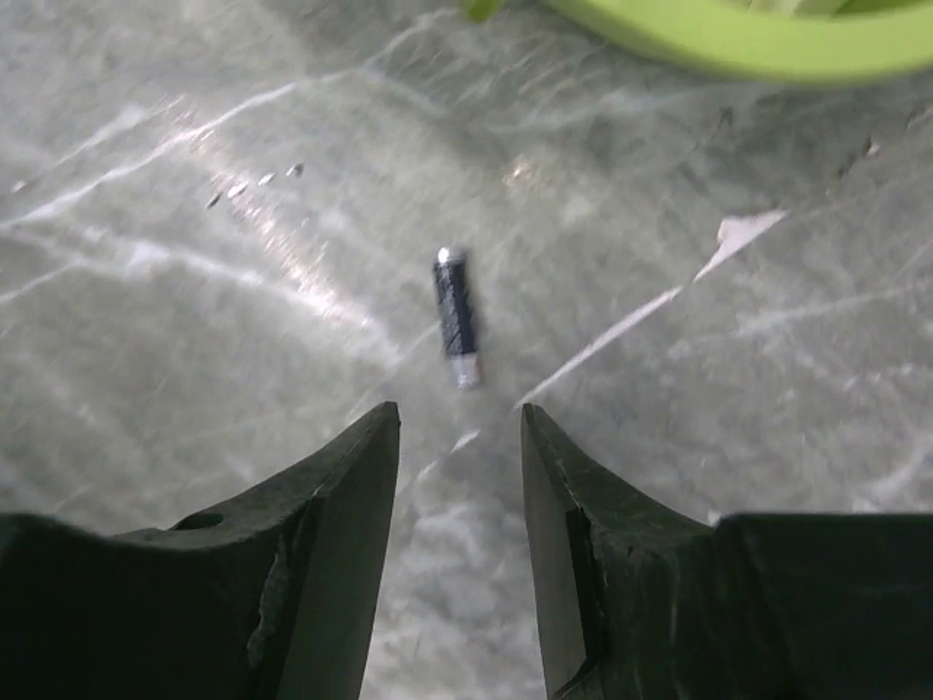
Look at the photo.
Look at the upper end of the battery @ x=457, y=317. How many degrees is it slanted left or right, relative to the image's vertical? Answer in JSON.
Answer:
{"direction": "left", "degrees": 9}
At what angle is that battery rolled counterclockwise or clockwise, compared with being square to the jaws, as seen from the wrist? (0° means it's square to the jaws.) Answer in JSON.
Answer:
{"direction": "counterclockwise", "degrees": 11}
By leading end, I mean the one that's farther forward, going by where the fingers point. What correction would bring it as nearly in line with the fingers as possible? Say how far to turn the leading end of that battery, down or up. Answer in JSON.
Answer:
{"turn": "down", "degrees": 50}
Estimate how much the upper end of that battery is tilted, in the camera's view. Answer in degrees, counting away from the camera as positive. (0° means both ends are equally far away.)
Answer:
-7
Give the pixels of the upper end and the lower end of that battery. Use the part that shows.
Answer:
x=445, y=246 and x=468, y=387
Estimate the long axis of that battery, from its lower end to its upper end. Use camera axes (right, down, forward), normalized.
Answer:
x=-0.16, y=-0.97, z=-0.18
